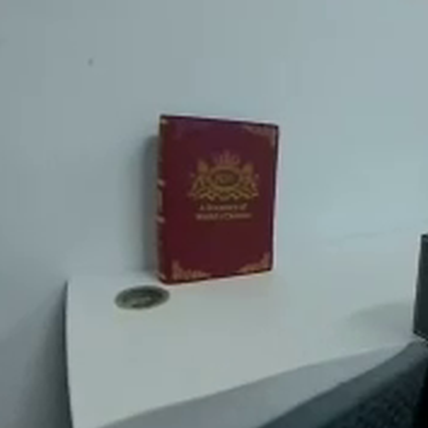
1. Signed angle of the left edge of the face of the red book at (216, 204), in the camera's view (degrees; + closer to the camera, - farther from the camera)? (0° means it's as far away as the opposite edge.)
13
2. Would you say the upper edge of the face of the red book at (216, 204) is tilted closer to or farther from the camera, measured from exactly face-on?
closer
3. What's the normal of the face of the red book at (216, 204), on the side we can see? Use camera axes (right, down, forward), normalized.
(0.22, 0.20, -0.96)
